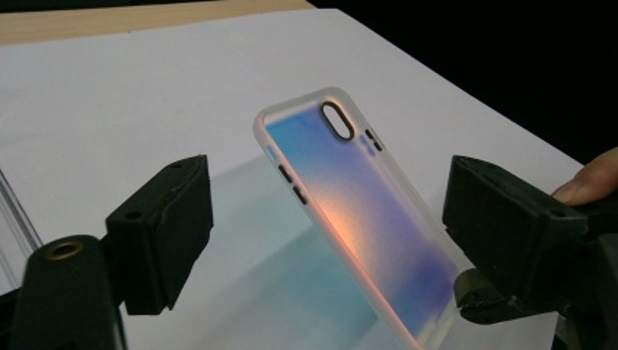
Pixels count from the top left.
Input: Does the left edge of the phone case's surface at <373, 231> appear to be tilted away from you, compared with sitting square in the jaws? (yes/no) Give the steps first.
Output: Normal (right, down, forward): x=0.47, y=-0.46, z=-0.75
Line between the fingertips: x=1.00, y=0.00, z=0.00
Result: No
